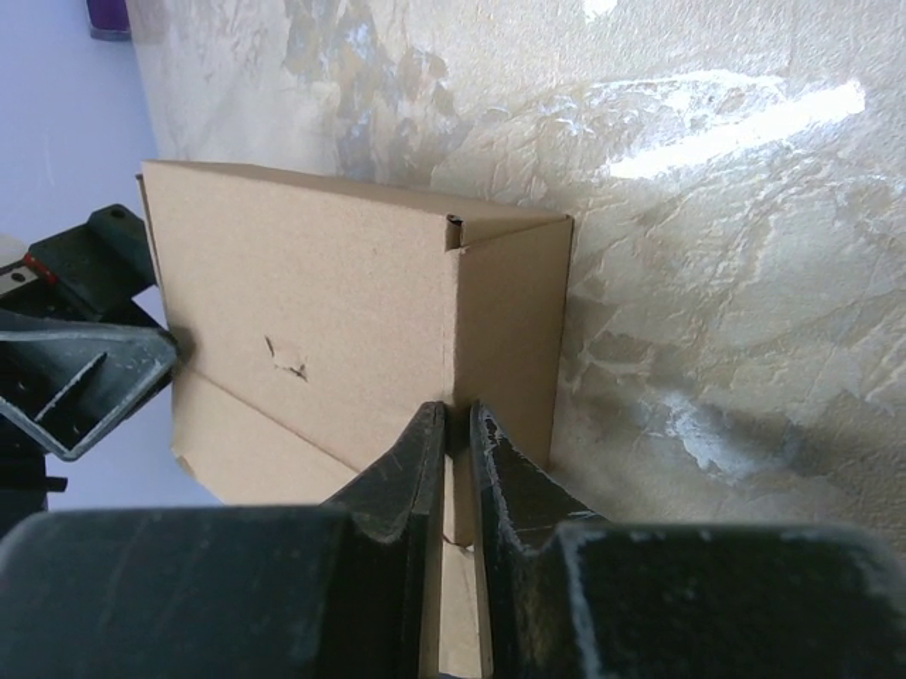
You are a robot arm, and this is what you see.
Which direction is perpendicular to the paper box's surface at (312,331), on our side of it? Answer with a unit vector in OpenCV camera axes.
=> x=-0.67, y=0.23, z=-0.70
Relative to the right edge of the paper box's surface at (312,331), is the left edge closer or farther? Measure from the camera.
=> farther
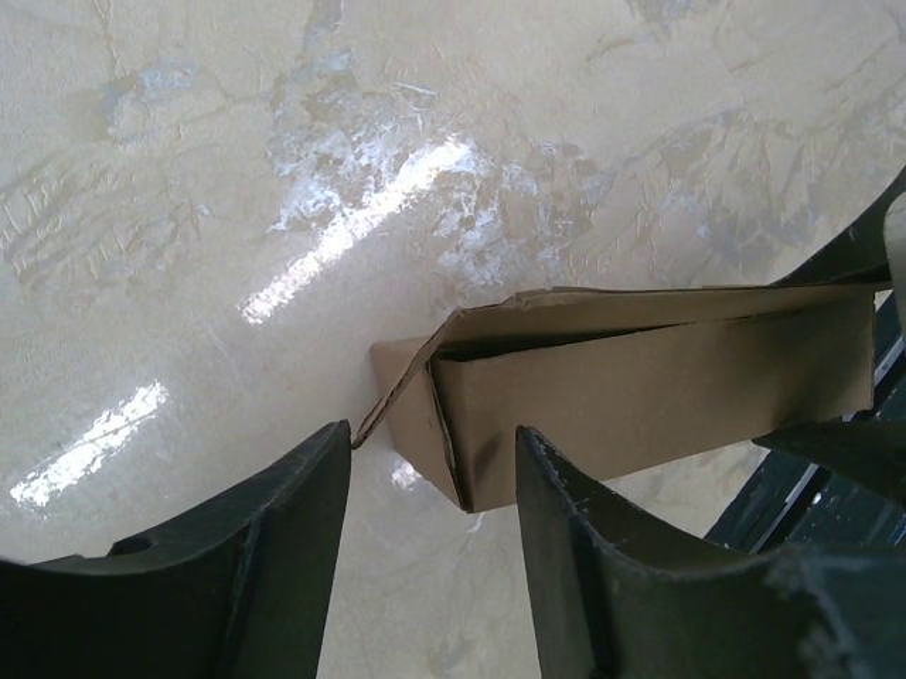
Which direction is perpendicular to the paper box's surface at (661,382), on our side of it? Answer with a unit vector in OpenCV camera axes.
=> x=0.33, y=0.12, z=-0.94
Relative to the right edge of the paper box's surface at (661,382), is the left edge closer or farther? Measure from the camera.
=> closer
